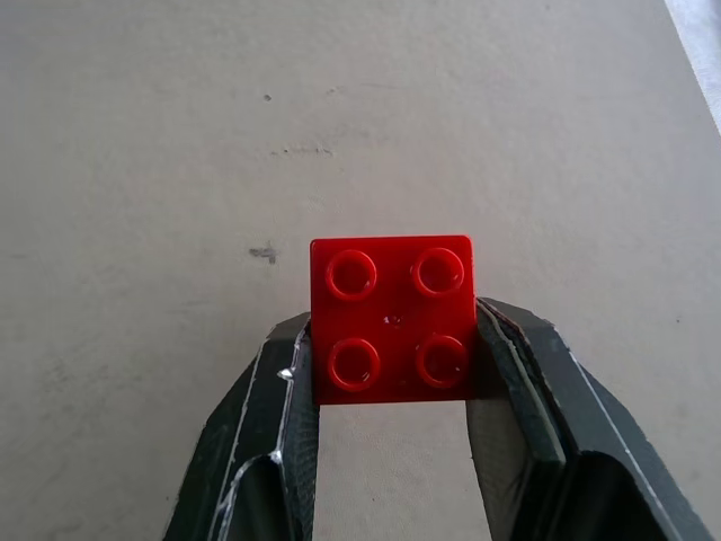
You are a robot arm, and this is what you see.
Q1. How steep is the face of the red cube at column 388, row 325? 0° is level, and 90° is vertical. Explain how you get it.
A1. Normal (right, down, forward): x=0.01, y=-0.05, z=-1.00
Up: x=0.11, y=-0.19, z=-0.98
Result: 10 deg.

